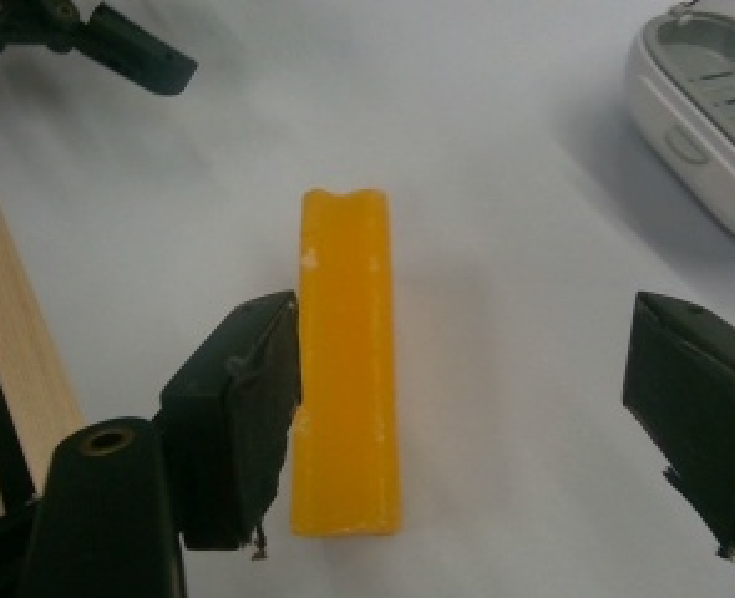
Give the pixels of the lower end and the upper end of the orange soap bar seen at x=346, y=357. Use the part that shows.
x=350, y=534 and x=342, y=190
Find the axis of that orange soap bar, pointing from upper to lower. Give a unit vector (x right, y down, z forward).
[0.04, 0.91, -0.41]
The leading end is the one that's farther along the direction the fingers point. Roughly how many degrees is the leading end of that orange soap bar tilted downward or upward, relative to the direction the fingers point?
48 deg up
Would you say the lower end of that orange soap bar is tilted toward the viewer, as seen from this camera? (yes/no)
Yes
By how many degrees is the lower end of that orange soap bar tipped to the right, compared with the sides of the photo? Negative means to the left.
1
